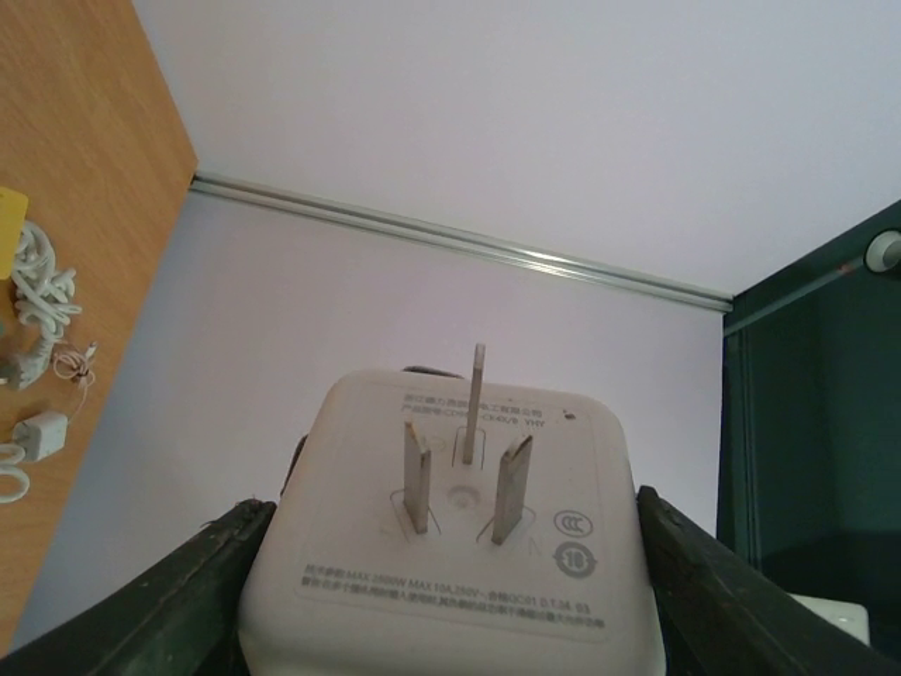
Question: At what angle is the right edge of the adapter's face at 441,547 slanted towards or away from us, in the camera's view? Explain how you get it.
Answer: Normal (right, down, forward): [0.06, -0.80, -0.60]
Result: 3° away.

